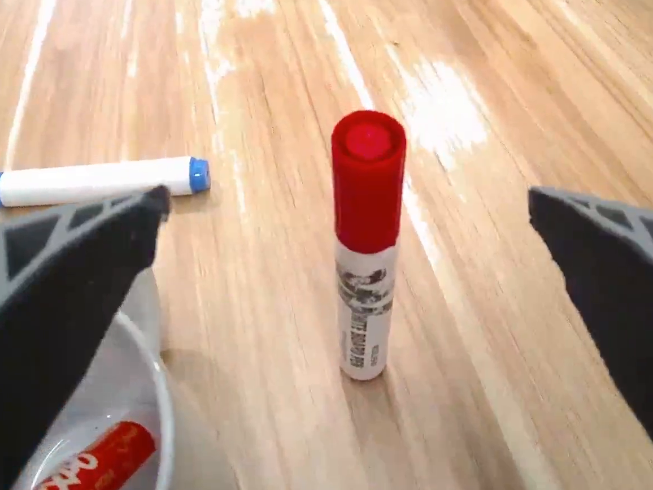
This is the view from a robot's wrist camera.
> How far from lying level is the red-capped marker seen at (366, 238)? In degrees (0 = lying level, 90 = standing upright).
87°
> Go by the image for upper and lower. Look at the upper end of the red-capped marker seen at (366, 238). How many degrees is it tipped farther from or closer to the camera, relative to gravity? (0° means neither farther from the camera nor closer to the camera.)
3° farther from the camera
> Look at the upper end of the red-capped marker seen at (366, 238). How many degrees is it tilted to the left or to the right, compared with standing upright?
0°
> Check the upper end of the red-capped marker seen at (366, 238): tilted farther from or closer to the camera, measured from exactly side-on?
Closer to the camera
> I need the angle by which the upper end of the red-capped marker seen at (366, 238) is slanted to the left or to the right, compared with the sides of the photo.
2° to the right
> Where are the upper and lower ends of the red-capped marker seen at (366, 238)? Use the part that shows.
(369, 110) and (361, 379)
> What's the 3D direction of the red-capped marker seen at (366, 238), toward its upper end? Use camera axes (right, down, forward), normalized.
(-0.03, -0.55, -0.83)
